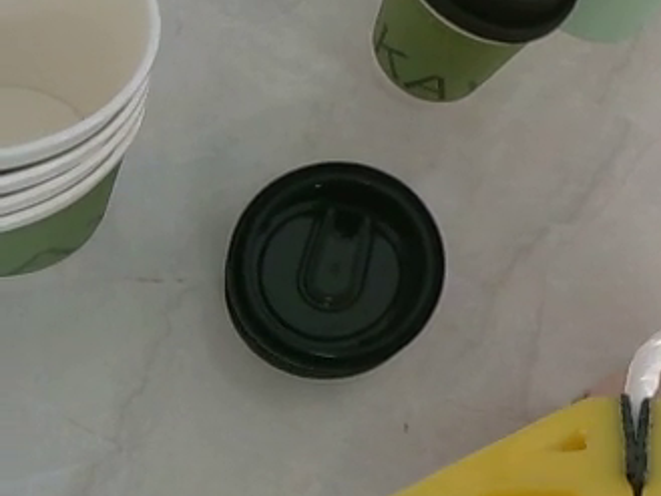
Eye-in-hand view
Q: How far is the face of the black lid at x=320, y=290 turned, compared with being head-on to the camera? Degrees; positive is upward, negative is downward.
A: 10
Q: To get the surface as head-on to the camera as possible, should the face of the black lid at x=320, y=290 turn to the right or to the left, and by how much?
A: turn it left by 13 degrees
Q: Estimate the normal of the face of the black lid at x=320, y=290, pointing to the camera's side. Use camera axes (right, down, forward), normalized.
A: [0.23, -0.21, -0.95]
